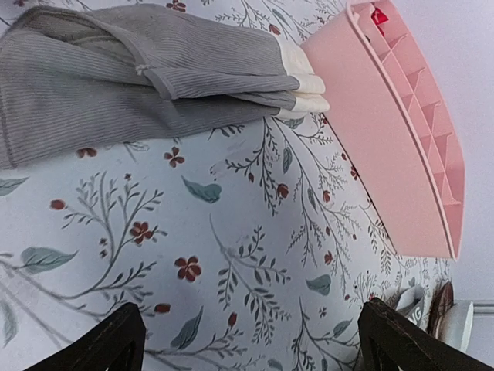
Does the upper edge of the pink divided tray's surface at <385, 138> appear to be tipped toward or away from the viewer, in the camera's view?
toward
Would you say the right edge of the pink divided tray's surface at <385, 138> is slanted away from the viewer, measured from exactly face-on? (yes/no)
no
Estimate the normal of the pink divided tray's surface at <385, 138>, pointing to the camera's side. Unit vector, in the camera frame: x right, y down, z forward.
(-0.66, 0.62, -0.43)
